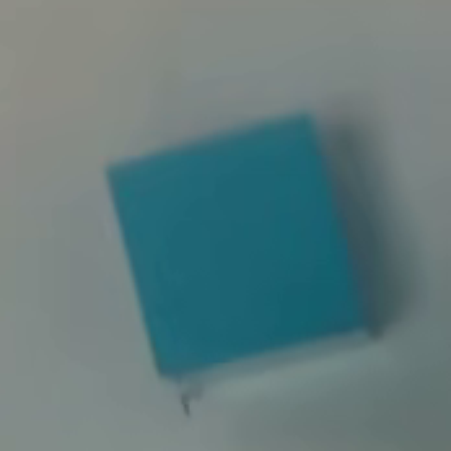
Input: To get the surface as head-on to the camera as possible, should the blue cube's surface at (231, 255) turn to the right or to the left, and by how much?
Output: Turn it 6° to the right
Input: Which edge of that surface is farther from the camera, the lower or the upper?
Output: The upper edge
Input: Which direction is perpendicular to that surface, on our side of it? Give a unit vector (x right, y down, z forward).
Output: [-0.11, -0.22, -0.97]
